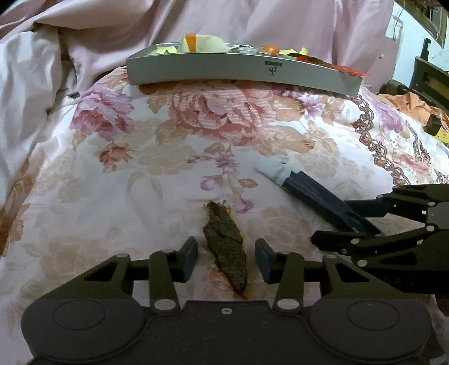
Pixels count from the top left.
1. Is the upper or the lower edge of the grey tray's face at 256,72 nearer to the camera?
The upper edge.
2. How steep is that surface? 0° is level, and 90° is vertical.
85°.
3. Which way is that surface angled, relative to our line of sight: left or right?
Right.
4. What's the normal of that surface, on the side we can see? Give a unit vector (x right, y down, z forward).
[0.15, 0.76, -0.63]
